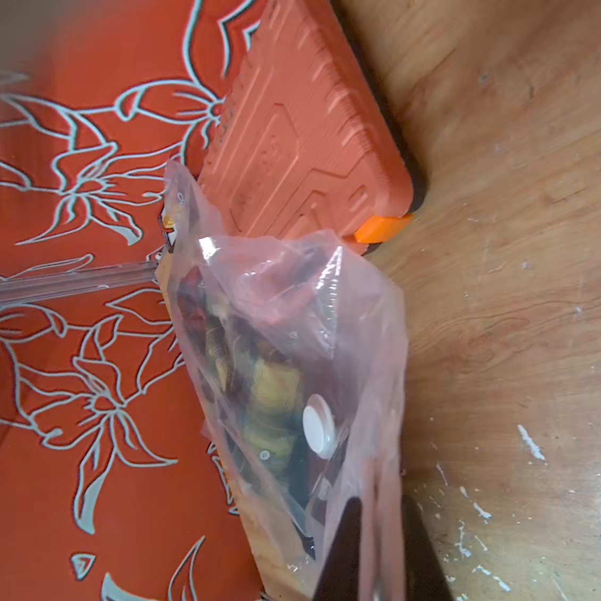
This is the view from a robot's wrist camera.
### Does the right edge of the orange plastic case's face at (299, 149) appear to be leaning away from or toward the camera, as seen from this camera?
toward the camera

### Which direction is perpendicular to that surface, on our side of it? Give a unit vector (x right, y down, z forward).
x=-0.80, y=0.21, z=-0.56

